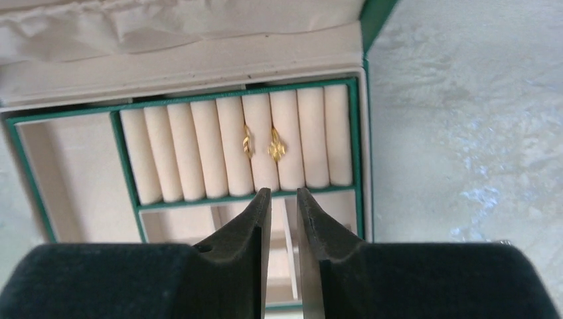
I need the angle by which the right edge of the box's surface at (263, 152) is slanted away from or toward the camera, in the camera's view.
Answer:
toward the camera by 6 degrees
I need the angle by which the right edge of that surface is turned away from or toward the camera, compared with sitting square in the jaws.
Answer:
toward the camera by 1 degree
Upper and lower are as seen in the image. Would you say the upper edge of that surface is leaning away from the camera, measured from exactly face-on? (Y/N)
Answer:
N
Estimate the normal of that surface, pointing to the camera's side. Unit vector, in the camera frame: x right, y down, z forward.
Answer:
[-0.04, 0.31, -0.95]
